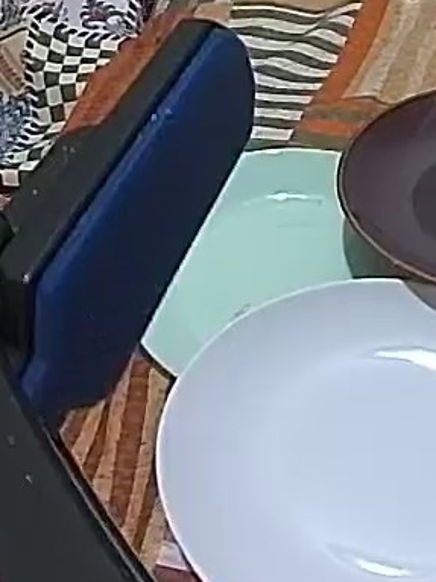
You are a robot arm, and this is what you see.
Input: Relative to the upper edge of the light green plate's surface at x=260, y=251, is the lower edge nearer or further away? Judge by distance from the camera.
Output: nearer
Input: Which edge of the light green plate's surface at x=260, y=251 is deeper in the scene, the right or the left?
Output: left
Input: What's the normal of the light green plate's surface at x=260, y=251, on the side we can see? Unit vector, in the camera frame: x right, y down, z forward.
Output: (-0.16, -0.62, -0.76)
